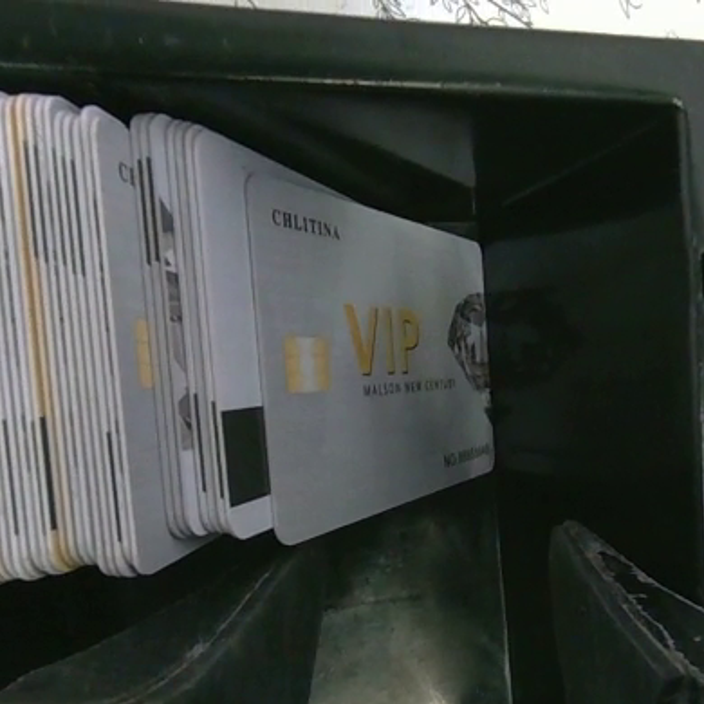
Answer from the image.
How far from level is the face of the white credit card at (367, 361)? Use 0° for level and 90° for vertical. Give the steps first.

Normal (right, down, forward): (0.84, -0.02, -0.54)
Up: (0.23, -0.06, -0.97)
Result: 44°

